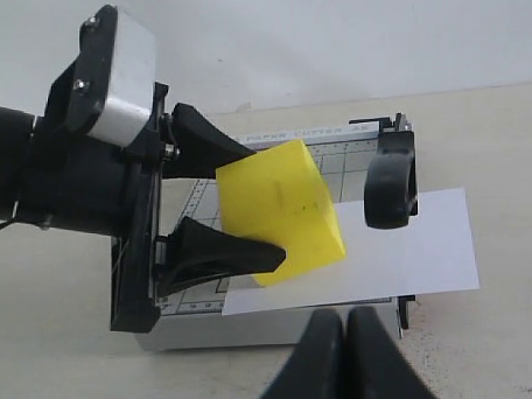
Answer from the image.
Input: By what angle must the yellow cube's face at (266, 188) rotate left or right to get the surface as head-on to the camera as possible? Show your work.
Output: Normal (right, down, forward): (-0.19, -0.41, -0.89)
Result: Turn it right by 12 deg.
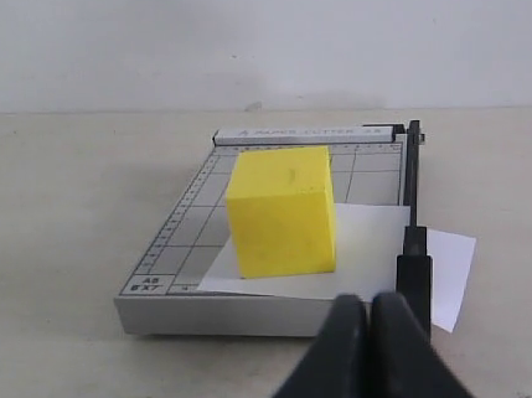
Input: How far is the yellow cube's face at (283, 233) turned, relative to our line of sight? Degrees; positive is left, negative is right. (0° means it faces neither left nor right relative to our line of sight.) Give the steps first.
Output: Normal (right, down, forward): (-0.08, 0.53, -0.85)
Result: 4
